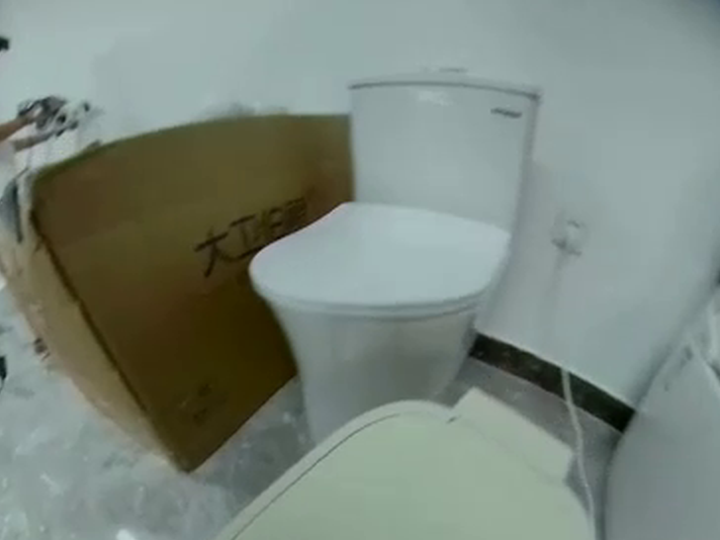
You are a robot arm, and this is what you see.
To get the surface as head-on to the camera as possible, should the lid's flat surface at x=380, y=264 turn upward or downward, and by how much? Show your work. Normal (right, down, forward): (0.00, -0.92, -0.38)
Result: turn it down by 68 degrees
